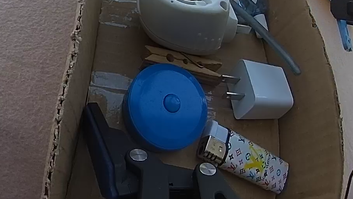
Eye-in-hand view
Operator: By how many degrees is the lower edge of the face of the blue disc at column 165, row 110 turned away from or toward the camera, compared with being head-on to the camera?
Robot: toward the camera by 20°
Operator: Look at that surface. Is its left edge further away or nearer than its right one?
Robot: nearer
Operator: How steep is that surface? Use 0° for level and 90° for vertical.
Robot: 1°
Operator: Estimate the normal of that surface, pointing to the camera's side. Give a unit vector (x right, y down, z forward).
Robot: x=0.43, y=-0.36, z=-0.83
